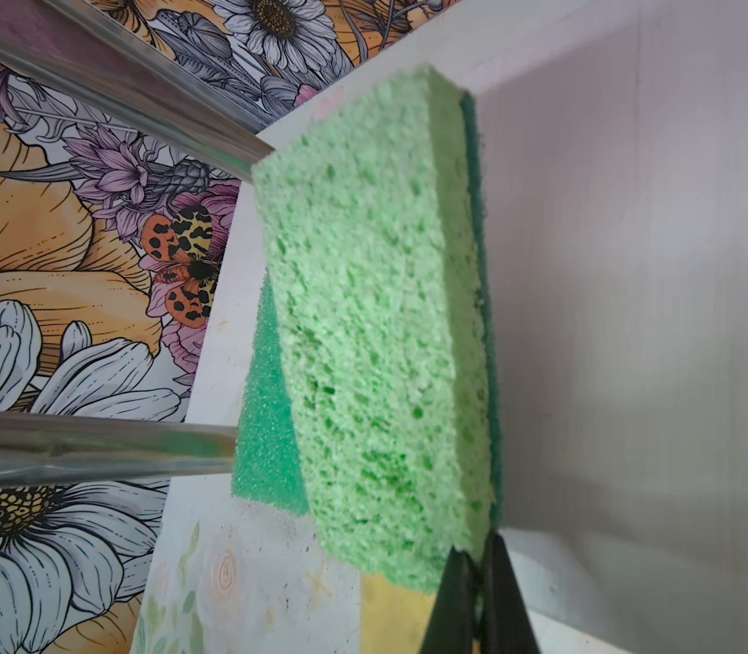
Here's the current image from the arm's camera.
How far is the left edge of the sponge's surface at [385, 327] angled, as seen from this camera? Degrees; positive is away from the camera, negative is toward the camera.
45
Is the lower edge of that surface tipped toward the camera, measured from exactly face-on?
no
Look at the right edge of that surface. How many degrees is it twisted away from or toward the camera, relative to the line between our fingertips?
31 deg toward the camera
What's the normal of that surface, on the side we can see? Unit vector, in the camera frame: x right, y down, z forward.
[-0.72, 0.14, -0.68]
